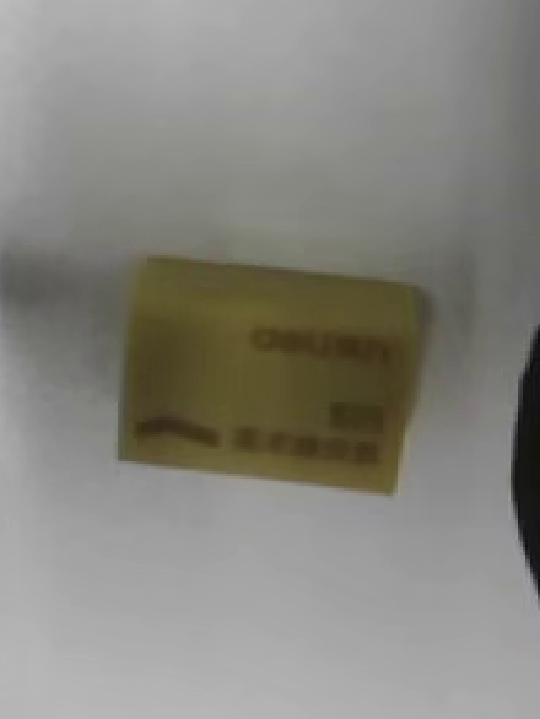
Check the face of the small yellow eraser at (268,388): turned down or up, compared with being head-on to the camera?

Down.

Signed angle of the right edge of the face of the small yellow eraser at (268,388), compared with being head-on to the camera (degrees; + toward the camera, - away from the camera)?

4

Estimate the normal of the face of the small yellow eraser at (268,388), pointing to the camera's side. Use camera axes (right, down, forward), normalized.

(-0.07, 0.45, -0.89)

